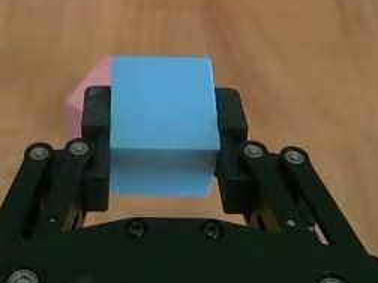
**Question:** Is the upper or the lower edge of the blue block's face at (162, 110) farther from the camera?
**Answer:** The upper edge

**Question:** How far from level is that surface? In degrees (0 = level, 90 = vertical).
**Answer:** 6 deg

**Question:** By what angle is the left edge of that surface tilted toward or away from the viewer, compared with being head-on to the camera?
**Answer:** Toward the viewer by 4 deg

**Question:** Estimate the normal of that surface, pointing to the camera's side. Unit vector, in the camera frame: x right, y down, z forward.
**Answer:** [0.10, -0.47, -0.87]

